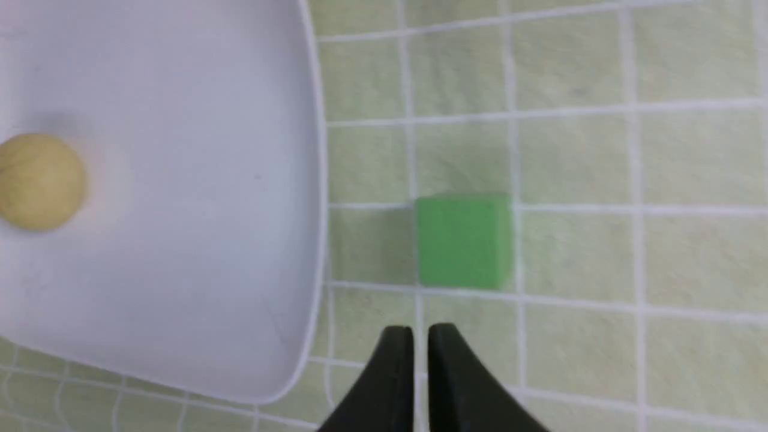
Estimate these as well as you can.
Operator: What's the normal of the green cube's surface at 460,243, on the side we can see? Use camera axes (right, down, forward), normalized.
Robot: x=-0.36, y=0.03, z=-0.93
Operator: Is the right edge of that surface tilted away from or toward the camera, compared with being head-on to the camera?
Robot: Toward the camera
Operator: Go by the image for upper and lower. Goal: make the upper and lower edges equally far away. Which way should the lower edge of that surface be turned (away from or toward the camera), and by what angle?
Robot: Turn it 5° toward the camera
